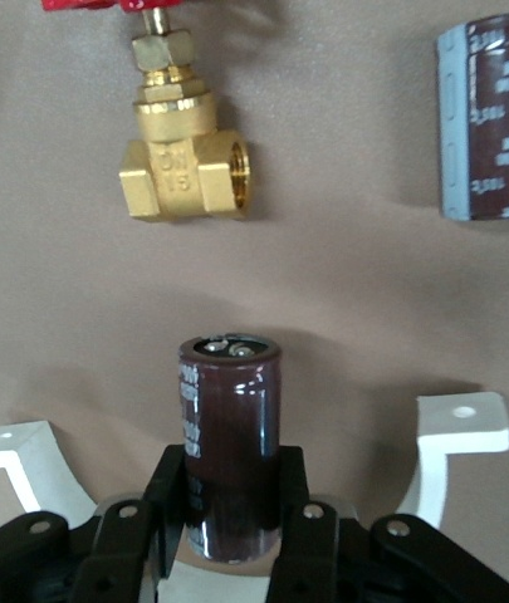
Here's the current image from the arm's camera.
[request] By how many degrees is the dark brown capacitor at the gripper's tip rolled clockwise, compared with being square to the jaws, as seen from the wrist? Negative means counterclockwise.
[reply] 1
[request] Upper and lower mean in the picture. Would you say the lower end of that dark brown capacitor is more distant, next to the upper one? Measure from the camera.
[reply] yes
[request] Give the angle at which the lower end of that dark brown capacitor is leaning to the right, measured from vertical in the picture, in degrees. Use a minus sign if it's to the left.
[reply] 0
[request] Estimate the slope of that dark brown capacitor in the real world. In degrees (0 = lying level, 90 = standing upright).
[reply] 10°
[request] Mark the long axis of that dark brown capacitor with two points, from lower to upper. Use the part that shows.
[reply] x=234, y=562 and x=232, y=334
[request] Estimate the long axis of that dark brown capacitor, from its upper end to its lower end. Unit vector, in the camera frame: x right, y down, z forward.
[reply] x=0.00, y=0.99, z=0.13
